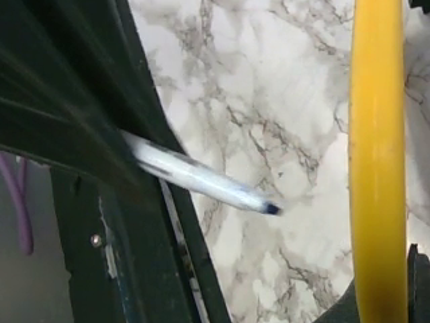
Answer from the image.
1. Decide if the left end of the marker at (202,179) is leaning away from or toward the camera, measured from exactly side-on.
away
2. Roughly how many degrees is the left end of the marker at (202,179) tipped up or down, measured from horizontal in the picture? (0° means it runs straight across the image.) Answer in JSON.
{"direction": "up", "degrees": 23}
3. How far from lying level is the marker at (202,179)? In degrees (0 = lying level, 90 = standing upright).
13°
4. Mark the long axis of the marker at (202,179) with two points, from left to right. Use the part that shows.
(116,142) and (279,213)
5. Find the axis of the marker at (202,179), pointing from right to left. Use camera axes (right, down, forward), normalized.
[-0.71, -0.31, 0.63]
